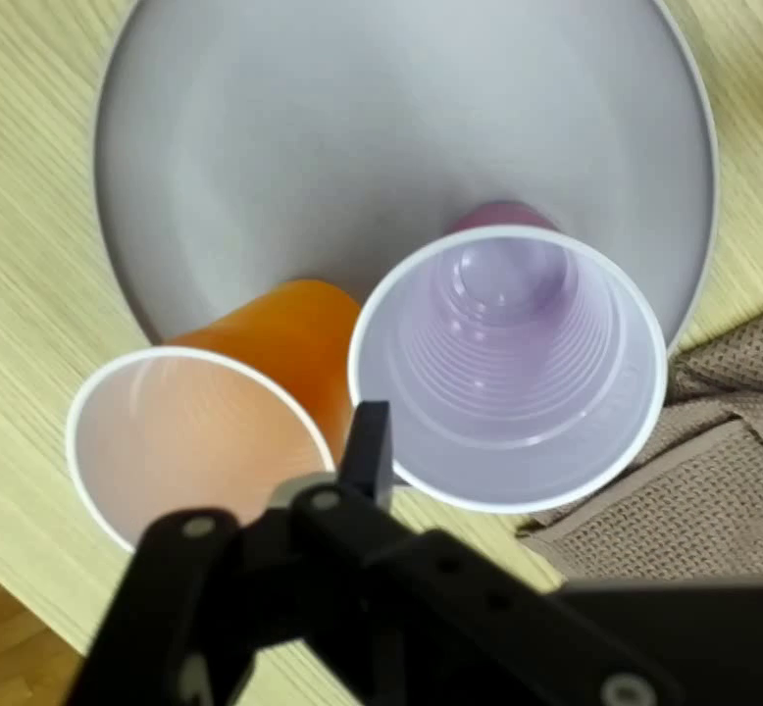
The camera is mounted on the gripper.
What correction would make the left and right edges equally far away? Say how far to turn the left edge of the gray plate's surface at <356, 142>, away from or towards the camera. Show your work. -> Normal (right, down, forward): x=-0.19, y=0.36, z=-0.91
Result: Turn it 13° towards the camera
